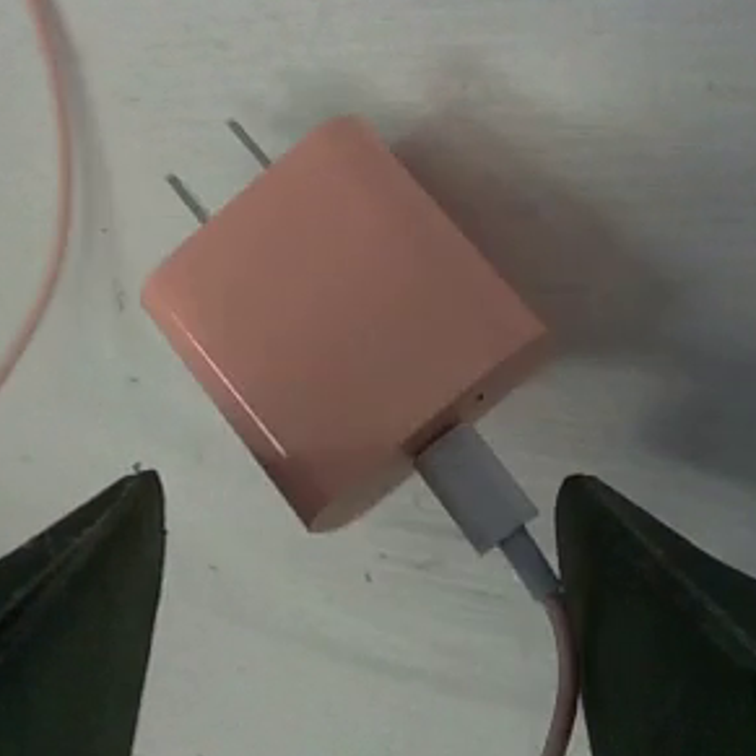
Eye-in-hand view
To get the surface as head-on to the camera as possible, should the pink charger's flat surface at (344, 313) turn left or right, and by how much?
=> Turn it 9 deg right
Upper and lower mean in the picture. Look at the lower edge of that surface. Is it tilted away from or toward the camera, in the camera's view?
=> Toward the camera
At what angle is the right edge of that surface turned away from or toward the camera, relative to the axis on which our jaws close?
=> 7 deg toward the camera
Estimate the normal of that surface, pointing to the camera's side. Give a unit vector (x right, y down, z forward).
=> x=-0.12, y=-0.09, z=-0.99
